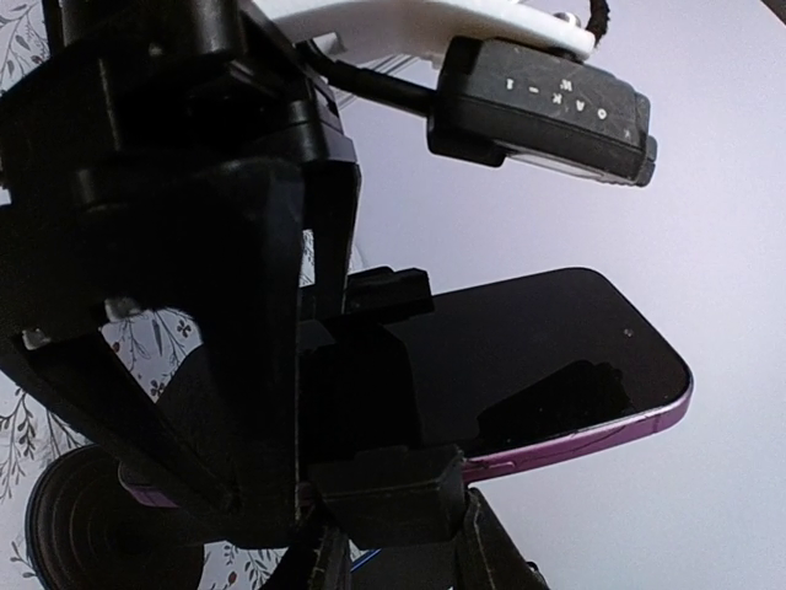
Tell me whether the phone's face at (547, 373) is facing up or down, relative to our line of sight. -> Up
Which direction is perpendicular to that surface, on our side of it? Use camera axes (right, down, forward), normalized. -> (-0.24, -0.86, -0.46)
